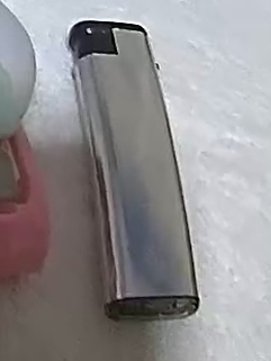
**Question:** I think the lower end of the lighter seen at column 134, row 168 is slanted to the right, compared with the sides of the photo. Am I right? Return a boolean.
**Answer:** True

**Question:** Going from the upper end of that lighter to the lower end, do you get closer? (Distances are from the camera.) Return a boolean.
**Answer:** True

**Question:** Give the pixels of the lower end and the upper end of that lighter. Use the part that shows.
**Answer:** column 159, row 322 and column 96, row 16

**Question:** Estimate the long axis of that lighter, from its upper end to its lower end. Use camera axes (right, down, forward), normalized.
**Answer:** x=0.19, y=0.86, z=-0.48

